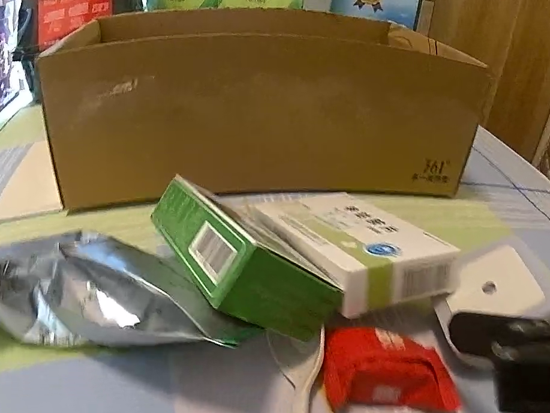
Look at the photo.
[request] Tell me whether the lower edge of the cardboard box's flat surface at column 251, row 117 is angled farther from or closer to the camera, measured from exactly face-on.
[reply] Farther
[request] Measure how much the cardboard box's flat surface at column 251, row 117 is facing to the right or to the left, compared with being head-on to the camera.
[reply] Right by 8 deg
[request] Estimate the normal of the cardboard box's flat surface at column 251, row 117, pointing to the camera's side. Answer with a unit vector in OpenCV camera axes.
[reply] x=0.18, y=0.53, z=-0.83
